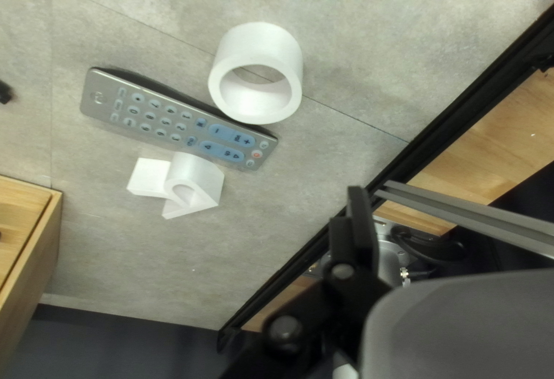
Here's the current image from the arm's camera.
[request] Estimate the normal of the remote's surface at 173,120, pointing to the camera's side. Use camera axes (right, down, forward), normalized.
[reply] x=0.01, y=0.78, z=-0.63
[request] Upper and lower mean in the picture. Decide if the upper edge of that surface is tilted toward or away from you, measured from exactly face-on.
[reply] Toward me
